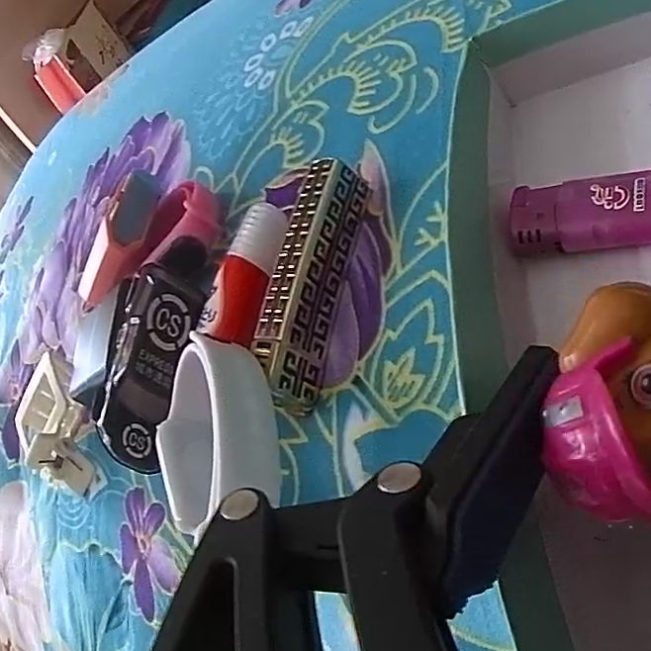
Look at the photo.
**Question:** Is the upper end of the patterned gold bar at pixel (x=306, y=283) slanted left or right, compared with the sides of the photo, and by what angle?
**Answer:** 15 degrees right.

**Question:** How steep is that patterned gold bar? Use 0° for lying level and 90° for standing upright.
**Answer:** 0 degrees.

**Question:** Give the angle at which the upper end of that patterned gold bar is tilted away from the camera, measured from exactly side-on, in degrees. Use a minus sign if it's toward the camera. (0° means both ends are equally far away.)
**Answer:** 19

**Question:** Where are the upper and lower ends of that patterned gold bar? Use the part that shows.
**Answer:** (x=344, y=162) and (x=279, y=406)

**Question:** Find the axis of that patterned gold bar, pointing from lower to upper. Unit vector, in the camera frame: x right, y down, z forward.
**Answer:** (0.26, -0.93, 0.27)

